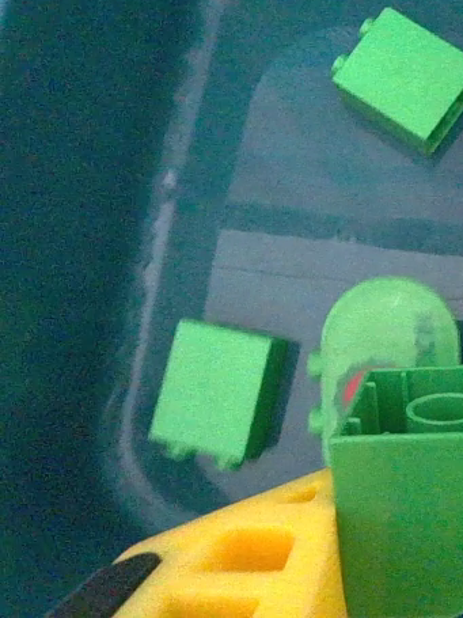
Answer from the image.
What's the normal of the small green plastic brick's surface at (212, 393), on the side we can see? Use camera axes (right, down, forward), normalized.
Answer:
[-0.42, -0.09, -0.90]
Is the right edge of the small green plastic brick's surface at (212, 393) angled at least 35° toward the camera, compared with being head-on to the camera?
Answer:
no
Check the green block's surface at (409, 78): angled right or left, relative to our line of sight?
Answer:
left
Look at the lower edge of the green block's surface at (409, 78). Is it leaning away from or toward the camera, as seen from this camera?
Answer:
toward
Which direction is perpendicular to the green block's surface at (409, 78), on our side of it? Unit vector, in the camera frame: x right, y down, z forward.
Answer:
[-0.43, -0.10, -0.90]
